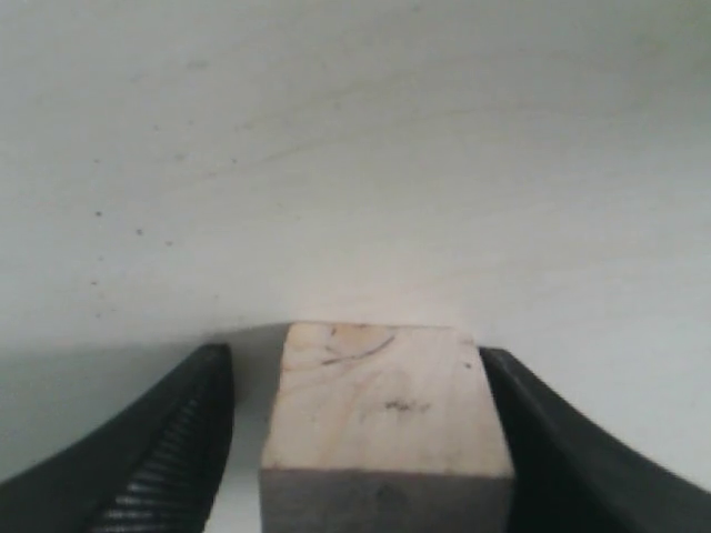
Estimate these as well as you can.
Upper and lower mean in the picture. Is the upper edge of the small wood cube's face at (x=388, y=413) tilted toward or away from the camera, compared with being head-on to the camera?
away from the camera
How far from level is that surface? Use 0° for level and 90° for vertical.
89 degrees
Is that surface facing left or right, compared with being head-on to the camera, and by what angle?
right by 2 degrees
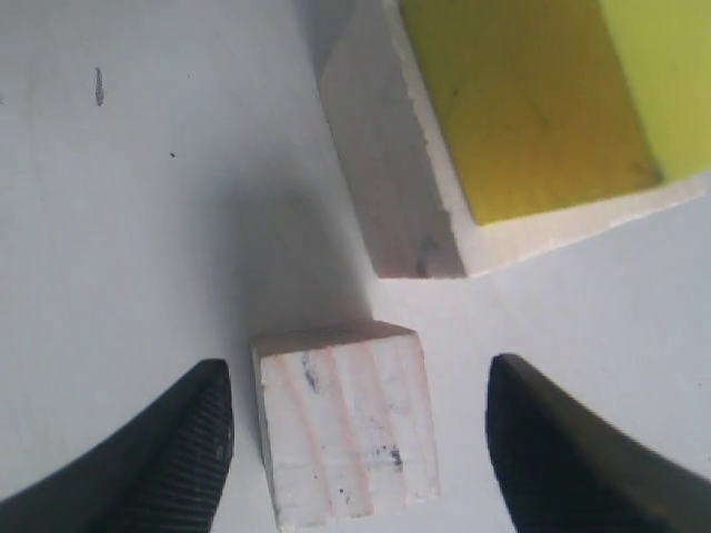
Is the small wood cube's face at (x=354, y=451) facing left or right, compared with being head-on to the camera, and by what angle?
right by 10 degrees
